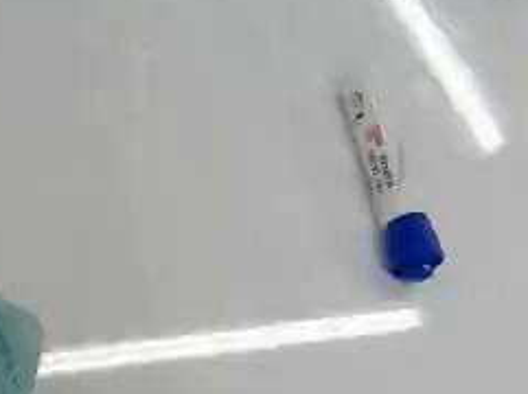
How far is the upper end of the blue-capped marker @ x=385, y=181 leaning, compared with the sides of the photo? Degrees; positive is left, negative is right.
20
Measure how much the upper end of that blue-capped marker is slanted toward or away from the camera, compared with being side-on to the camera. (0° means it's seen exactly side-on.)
Away by 37°
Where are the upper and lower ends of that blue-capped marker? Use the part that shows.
x=347, y=79 and x=420, y=281
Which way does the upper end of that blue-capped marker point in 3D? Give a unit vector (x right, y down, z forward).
[-0.24, -0.74, 0.62]
